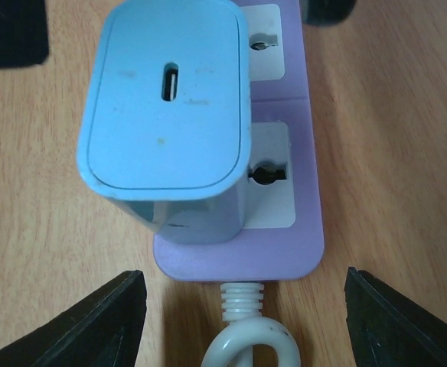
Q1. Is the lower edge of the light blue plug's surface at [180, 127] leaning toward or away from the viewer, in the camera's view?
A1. Toward.

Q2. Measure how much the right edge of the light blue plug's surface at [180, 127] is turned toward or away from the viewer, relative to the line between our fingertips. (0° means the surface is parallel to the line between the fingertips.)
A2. 0°.

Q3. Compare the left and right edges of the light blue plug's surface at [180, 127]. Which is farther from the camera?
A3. Left.

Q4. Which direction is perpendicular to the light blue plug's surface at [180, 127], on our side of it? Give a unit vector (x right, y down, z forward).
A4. [-0.07, -0.34, -0.94]

